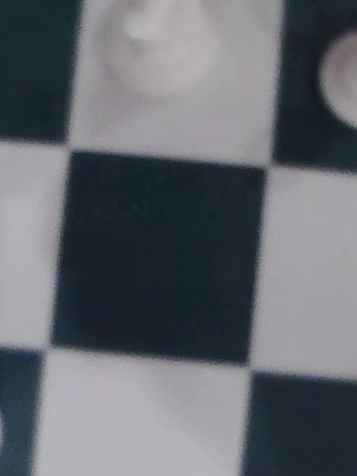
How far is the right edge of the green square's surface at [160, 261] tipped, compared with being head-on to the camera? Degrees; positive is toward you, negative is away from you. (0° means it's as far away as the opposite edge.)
2
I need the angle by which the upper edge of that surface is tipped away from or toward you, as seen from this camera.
5 degrees away
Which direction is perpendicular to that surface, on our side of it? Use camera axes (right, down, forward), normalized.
[-0.01, -0.11, -0.99]
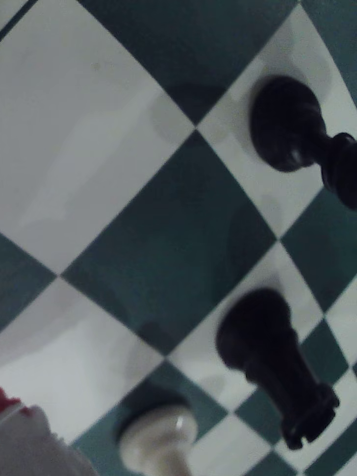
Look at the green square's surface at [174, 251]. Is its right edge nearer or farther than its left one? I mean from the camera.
farther
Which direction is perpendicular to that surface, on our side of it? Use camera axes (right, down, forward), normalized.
[0.45, 0.50, -0.74]
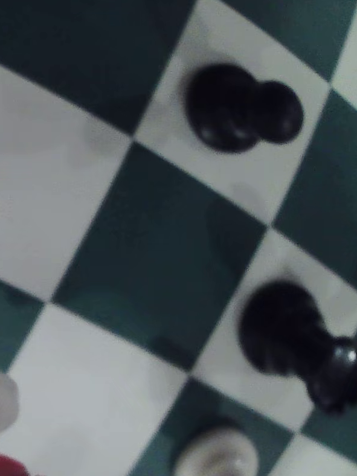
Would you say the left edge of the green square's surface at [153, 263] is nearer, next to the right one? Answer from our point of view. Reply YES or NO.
YES
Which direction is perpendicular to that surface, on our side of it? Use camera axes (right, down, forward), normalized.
[0.34, 0.21, -0.92]
